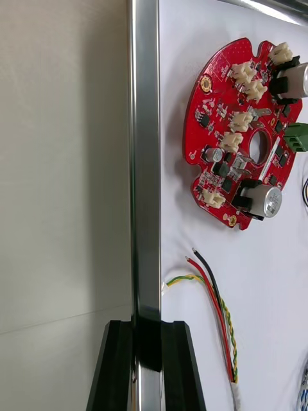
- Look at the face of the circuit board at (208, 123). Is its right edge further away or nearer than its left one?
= Further away
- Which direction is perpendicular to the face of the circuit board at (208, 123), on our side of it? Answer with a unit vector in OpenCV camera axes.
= (0.48, 0.16, -0.86)
